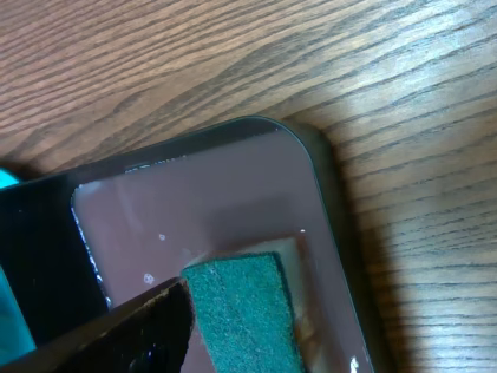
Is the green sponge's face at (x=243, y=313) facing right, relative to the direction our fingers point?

nope

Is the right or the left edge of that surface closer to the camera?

right

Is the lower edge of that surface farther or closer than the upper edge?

farther

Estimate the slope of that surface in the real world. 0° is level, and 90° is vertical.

2 degrees

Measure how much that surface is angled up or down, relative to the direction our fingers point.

12 degrees up

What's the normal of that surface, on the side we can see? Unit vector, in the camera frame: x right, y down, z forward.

[-0.52, 0.26, -0.81]

